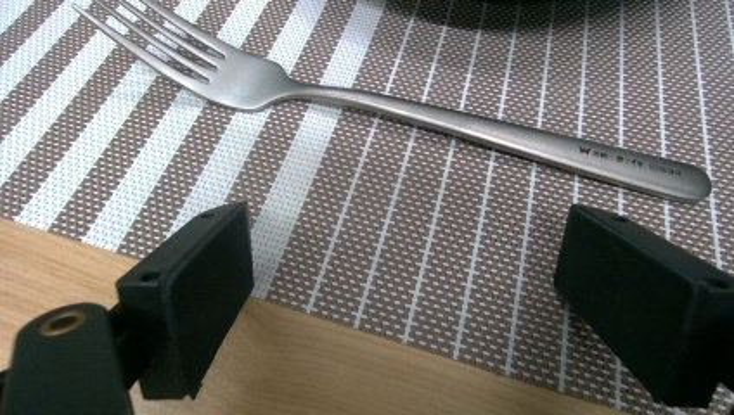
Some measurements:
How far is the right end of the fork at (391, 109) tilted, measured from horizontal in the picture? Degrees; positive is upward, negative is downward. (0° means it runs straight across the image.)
-14

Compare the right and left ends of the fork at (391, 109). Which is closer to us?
the right end

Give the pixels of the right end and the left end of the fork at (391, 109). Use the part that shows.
(711, 188) and (74, 33)

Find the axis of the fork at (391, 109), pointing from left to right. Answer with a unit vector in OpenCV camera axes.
[0.95, 0.27, -0.15]

